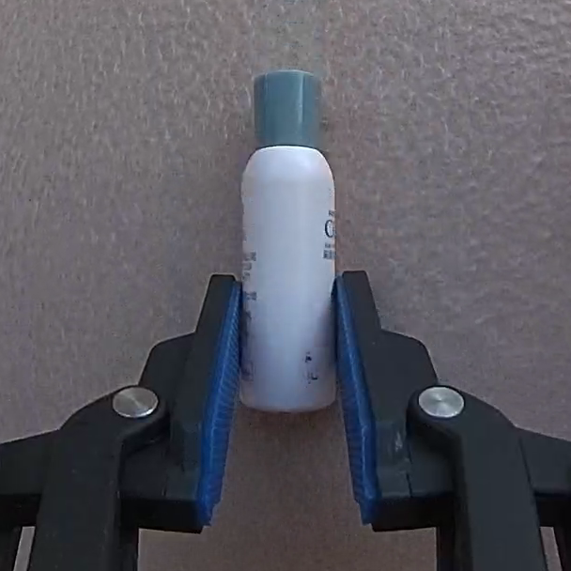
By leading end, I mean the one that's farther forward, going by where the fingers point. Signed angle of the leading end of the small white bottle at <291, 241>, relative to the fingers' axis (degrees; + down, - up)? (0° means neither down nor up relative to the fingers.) -60
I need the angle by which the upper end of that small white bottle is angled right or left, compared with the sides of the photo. Left by 1°.
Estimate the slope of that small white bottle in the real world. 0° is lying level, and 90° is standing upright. 1°.
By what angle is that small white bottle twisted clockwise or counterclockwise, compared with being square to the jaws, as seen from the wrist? Counterclockwise by 1°.
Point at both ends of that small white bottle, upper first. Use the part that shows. <288, 69> and <293, 412>
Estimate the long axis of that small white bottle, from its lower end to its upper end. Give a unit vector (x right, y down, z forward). (-0.01, -1.00, 0.02)
